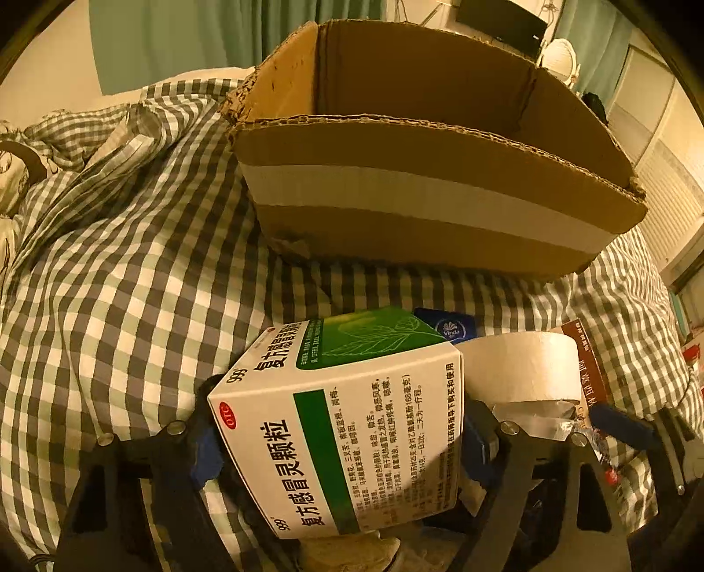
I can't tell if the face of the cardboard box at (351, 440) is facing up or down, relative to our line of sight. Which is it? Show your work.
Normal (right, down, forward): x=0.11, y=0.09, z=-0.99
Result: down
